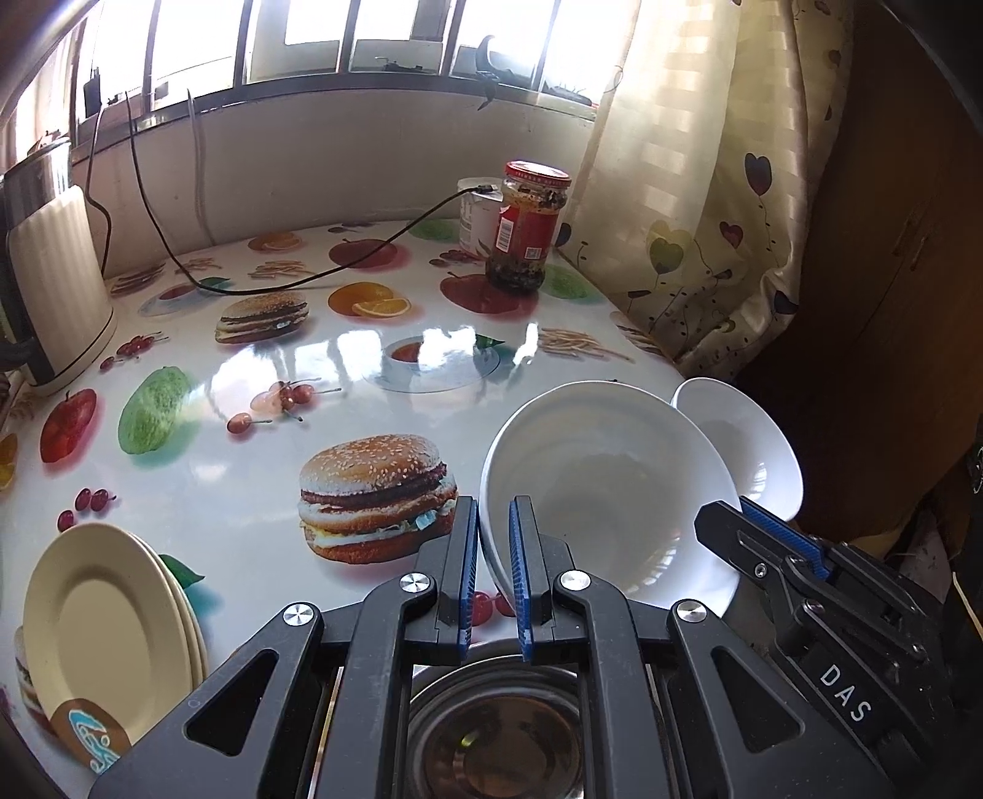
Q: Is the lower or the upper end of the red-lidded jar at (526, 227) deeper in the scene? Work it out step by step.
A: Ends: upper (542, 164); lower (510, 291)
Axis, lower to upper (right, down, forward): (0.18, -0.70, -0.69)
Result: lower
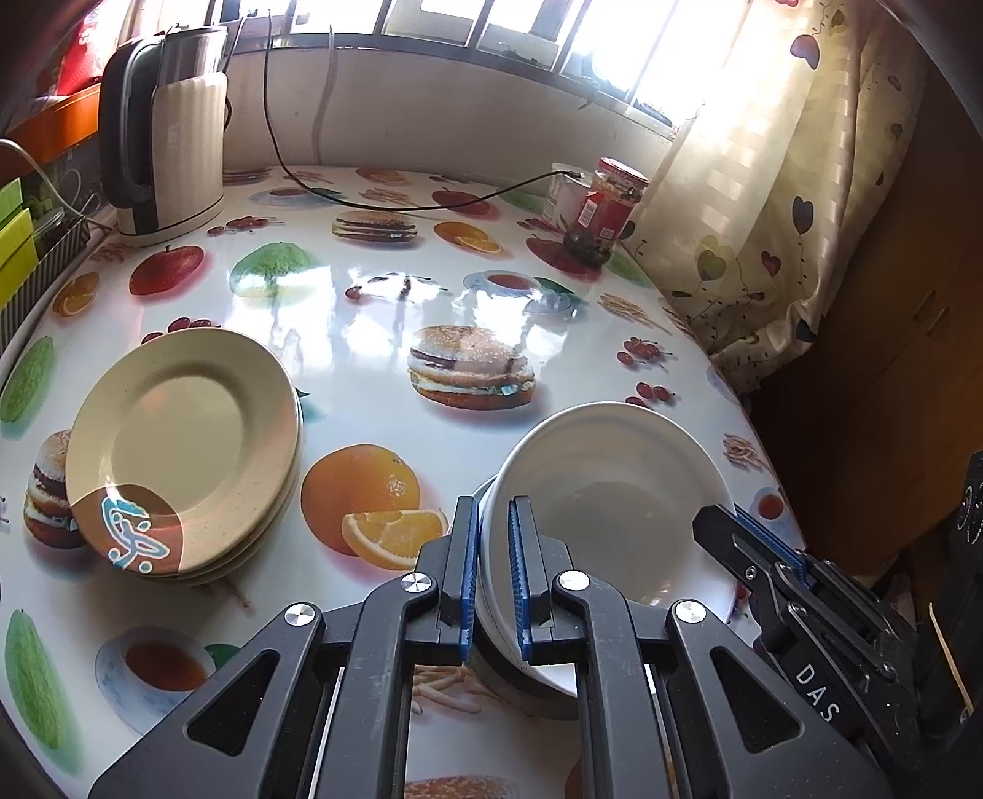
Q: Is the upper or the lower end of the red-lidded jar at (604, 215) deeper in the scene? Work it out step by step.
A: Ends: upper (629, 166); lower (579, 263)
Axis, lower to upper (right, down, forward): (0.30, -0.61, -0.73)
Result: lower
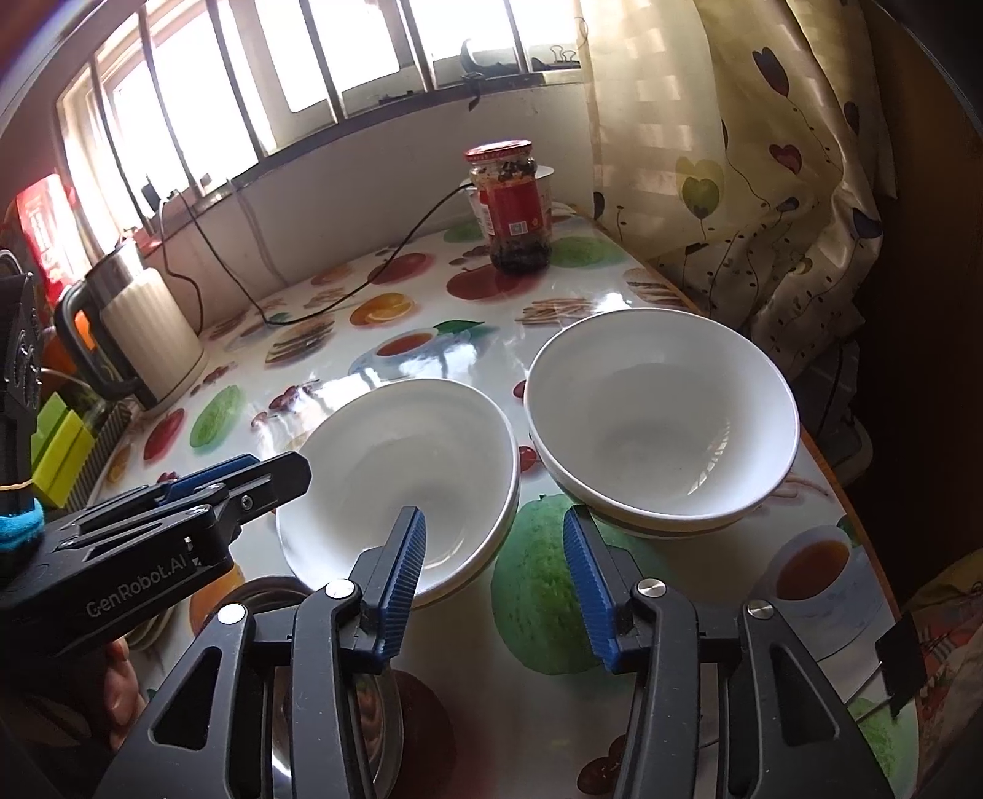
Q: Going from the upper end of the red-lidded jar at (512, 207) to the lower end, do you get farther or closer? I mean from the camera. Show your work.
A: Ends: lower (525, 274); upper (498, 141)
Axis, upper to lower (right, down, forward): (0.21, 0.71, 0.68)
Result: farther
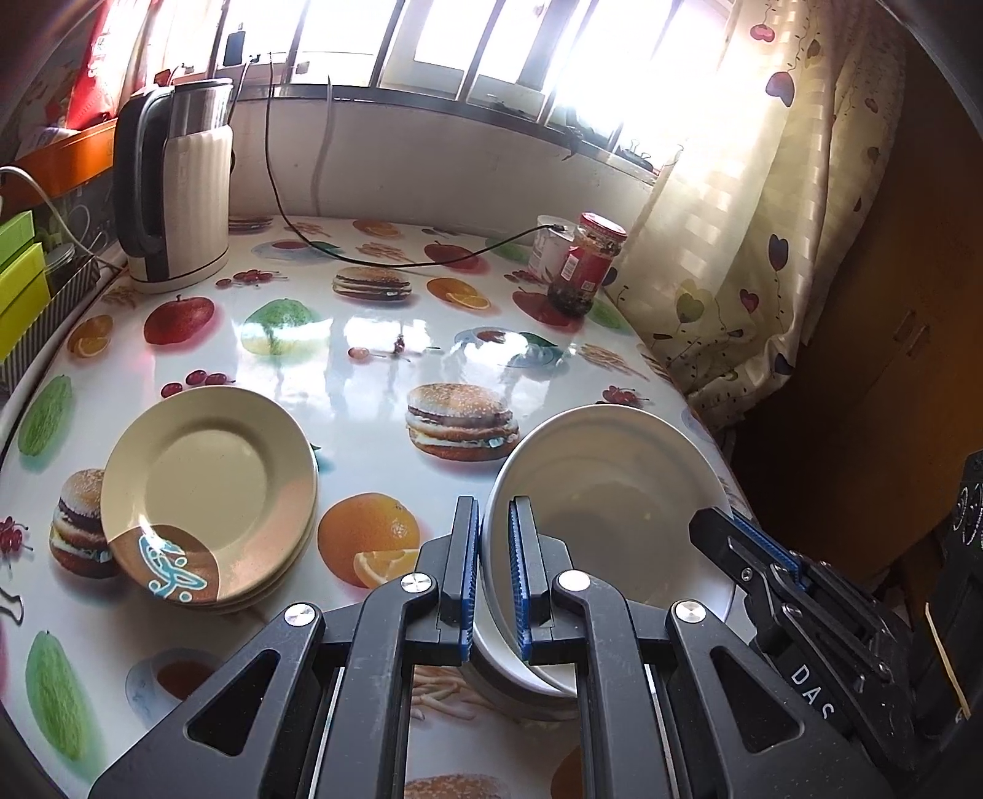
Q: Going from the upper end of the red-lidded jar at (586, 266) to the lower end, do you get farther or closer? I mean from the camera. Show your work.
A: Ends: lower (563, 314); upper (609, 219)
Axis, upper to lower (right, down, forward): (-0.29, 0.69, 0.66)
Result: farther
